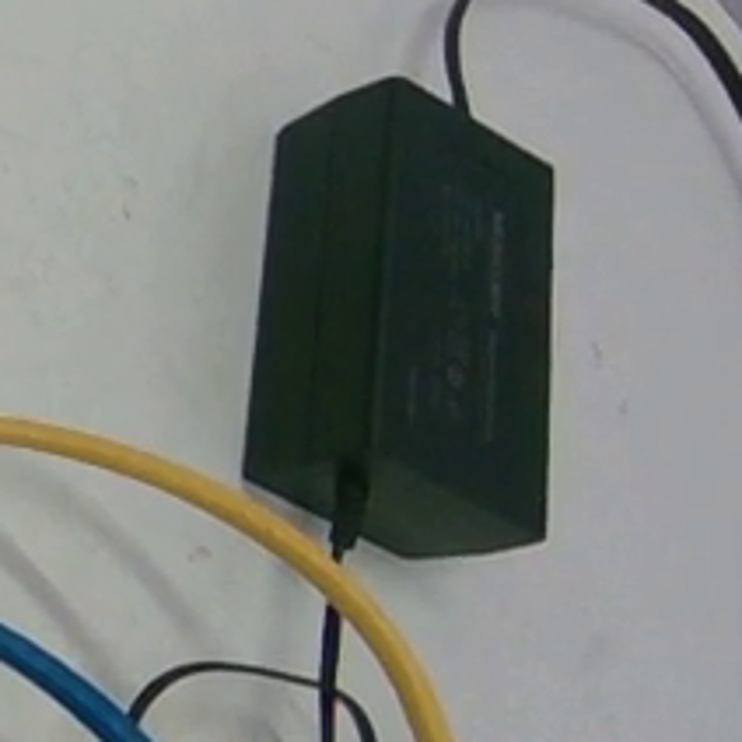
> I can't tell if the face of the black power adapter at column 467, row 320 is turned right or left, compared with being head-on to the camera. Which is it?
right
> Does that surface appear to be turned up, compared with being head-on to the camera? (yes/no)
yes
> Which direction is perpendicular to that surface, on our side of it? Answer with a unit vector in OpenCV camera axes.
[0.76, -0.25, -0.59]
